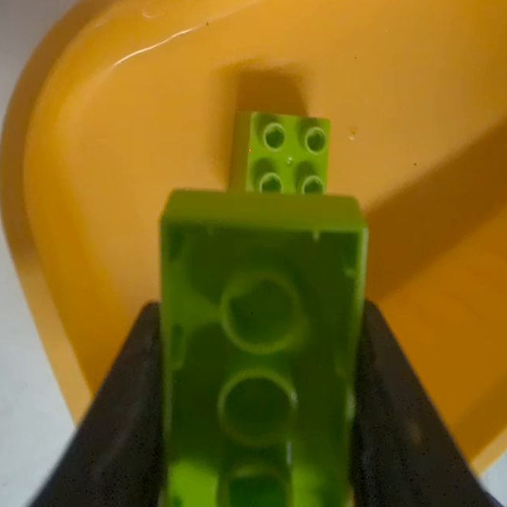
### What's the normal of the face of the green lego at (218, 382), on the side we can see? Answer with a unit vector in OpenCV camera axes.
[-0.02, 0.37, -0.93]

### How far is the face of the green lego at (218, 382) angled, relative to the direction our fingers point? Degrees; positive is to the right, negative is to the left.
-2

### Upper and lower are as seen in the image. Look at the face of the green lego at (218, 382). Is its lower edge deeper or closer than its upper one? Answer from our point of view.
Deeper

